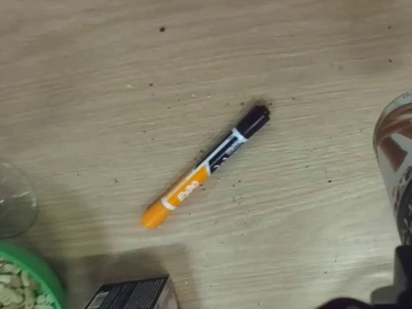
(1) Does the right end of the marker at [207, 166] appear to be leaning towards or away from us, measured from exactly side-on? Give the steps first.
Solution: Ends: right [267, 108]; left [145, 226]
Axis, left to right (right, down, forward): x=0.67, y=-0.67, z=-0.31
Result: towards
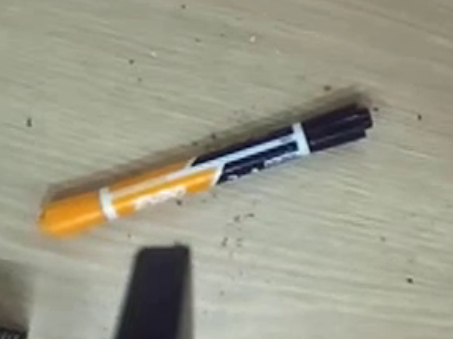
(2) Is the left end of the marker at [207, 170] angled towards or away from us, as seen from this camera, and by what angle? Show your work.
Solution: Ends: left [38, 225]; right [372, 117]
Axis, right to left (right, down, forward): x=-0.94, y=0.31, z=0.11
Result: away by 7°
